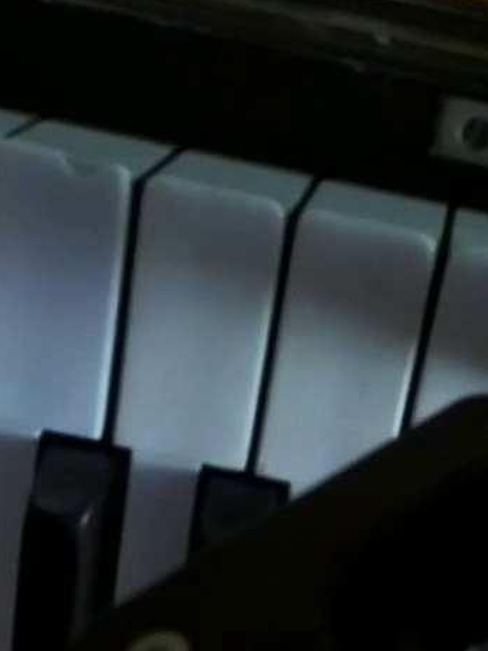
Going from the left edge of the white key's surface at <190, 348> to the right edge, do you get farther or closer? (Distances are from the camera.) Closer.
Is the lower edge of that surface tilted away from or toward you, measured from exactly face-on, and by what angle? 24 deg away.
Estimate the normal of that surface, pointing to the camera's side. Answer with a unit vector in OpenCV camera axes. x=-0.22, y=0.38, z=-0.90
